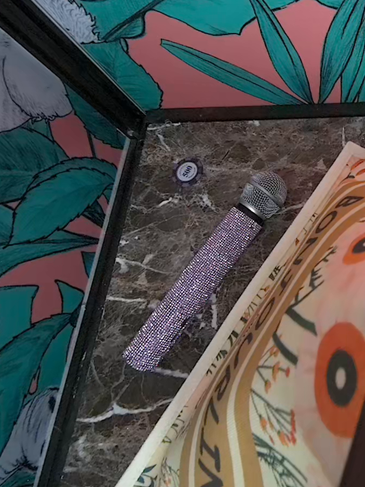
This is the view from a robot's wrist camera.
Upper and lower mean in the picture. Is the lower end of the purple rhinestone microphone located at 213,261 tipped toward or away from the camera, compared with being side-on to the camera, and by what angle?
7° away from the camera
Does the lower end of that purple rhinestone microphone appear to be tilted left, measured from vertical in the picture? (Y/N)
Y
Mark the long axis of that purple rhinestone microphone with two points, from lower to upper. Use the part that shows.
133,367 and 278,176
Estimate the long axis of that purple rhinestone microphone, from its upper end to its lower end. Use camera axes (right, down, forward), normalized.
(-0.59, 0.80, 0.12)
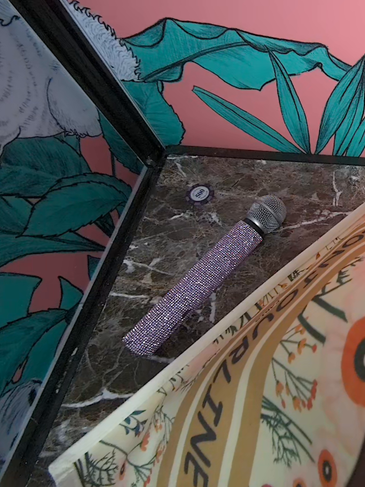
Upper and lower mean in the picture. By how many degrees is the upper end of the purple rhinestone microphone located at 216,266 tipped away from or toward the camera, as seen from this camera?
2° away from the camera
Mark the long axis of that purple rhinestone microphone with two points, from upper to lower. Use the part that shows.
281,201 and 132,351
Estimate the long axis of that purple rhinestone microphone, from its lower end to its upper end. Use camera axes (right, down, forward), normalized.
(0.69, -0.73, 0.02)
